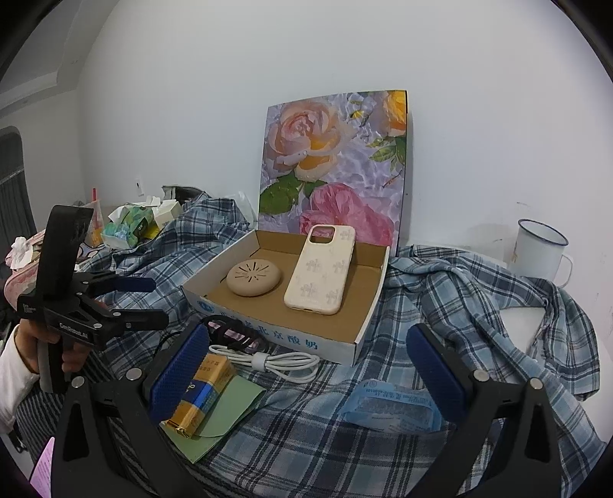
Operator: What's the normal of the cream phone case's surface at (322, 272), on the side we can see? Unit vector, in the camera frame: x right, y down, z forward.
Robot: x=-0.20, y=-0.66, z=-0.72
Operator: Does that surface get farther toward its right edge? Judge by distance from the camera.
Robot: no
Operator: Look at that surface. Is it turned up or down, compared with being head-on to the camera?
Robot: up
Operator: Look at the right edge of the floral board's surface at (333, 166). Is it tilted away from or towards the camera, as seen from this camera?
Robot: towards the camera
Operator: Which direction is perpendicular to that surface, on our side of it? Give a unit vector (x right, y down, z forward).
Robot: x=-0.53, y=0.13, z=-0.84
